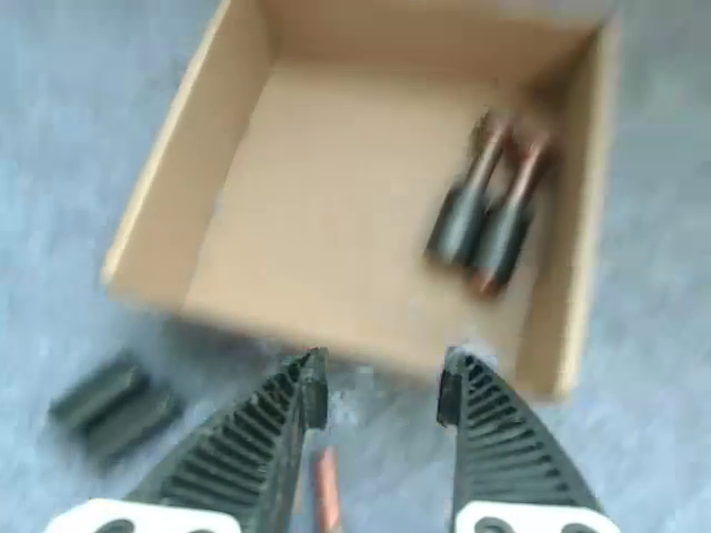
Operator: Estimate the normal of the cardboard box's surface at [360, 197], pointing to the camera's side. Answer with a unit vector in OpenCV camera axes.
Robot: [-0.08, -0.29, -0.95]
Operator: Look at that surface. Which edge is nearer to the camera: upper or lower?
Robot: The lower edge.
